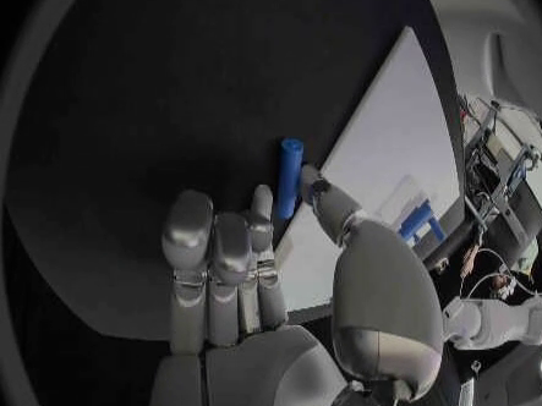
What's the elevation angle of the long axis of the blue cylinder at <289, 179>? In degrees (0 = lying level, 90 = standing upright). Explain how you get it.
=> Ends: upper <293, 139>; lower <285, 219>
Axis, lower to upper (right, down, forward): [0.02, -0.72, -0.70]
Up: [0.20, 0.67, -0.71]
Result: 1 deg
